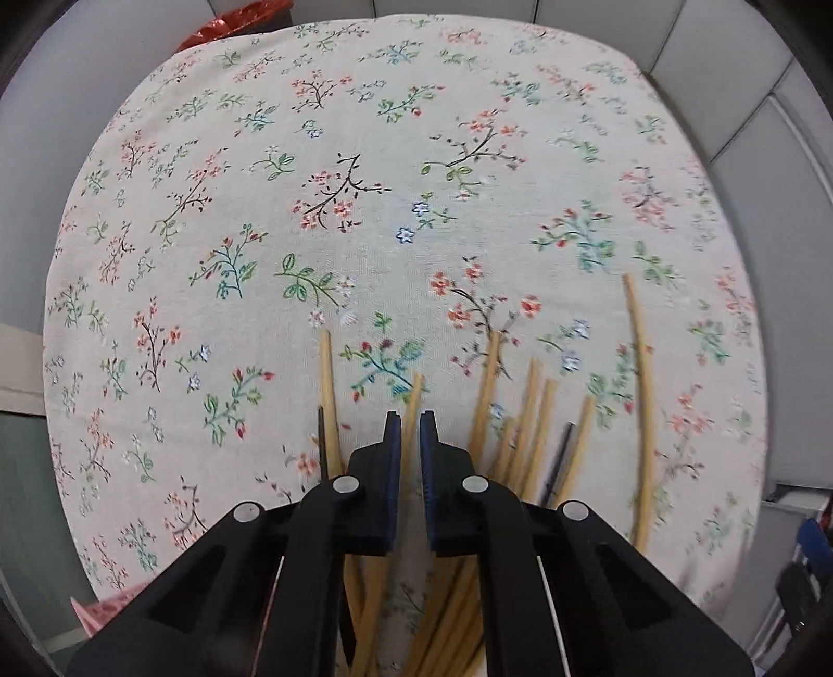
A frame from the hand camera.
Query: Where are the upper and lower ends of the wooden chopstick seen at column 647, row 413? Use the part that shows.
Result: column 627, row 272 and column 638, row 554
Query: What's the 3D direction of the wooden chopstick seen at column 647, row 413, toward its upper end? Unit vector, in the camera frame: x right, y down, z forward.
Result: x=-0.04, y=-0.98, z=0.22
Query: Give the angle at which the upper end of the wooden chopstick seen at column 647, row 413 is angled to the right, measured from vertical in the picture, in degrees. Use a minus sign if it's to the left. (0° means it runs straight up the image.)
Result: -2
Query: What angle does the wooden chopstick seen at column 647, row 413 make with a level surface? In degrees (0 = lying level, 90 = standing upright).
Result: 3 degrees
